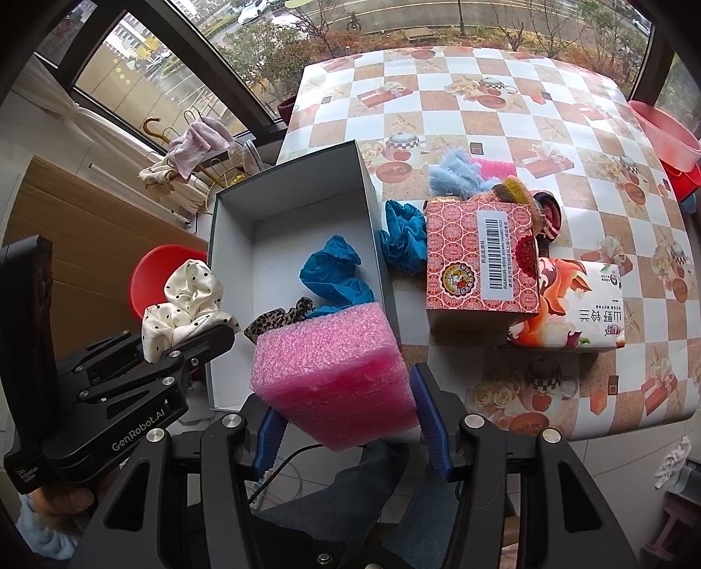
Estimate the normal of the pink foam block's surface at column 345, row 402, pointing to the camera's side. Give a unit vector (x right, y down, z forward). x=0.19, y=0.55, z=-0.82
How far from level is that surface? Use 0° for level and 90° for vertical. 55°.
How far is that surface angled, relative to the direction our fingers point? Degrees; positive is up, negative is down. -22
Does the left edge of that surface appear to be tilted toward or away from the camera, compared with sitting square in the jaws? Toward the camera.
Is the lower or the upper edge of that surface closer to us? The upper edge.
